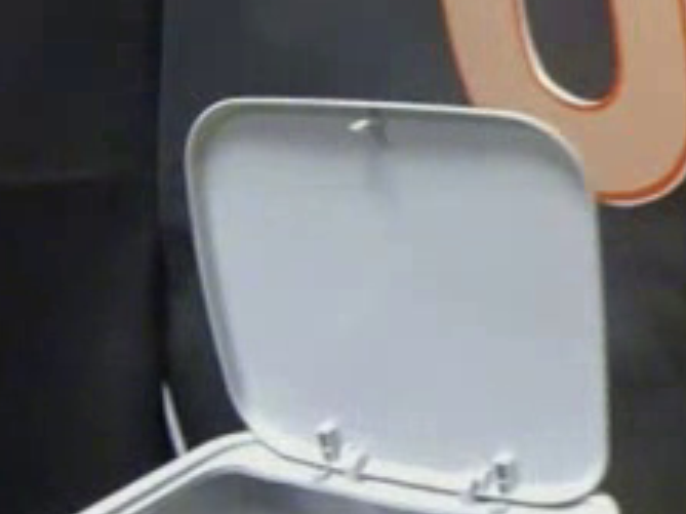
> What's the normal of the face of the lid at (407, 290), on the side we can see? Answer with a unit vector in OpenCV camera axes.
(-0.47, 0.27, -0.84)
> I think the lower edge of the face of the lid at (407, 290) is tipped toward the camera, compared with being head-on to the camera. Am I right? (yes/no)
No
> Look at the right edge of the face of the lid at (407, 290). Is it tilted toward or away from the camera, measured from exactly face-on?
Toward
